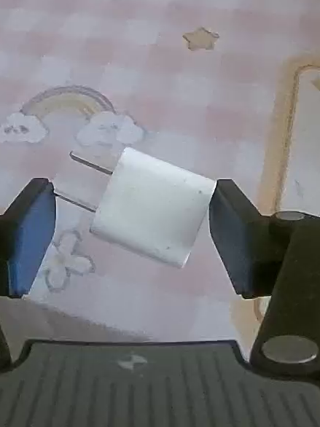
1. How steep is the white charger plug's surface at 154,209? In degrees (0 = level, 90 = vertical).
29 deg
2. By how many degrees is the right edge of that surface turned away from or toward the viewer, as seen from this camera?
3 deg toward
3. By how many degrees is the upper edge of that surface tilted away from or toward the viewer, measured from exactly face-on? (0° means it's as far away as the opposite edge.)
3 deg away
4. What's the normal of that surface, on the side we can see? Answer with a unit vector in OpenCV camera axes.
[-0.04, -0.04, -1.00]
